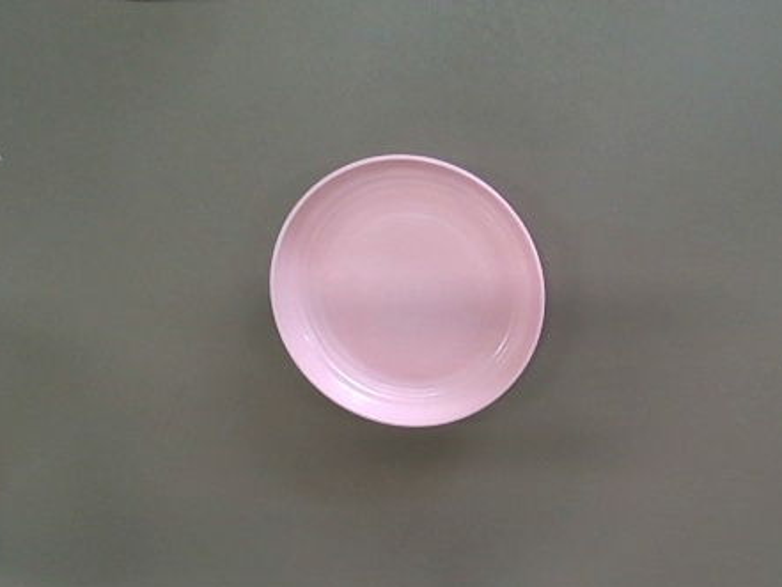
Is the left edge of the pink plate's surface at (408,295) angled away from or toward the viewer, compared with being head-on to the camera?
away
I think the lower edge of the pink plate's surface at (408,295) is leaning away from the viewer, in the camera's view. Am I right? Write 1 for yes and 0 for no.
1
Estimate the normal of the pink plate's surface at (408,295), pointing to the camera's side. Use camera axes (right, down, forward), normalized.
[-0.16, 0.22, -0.96]
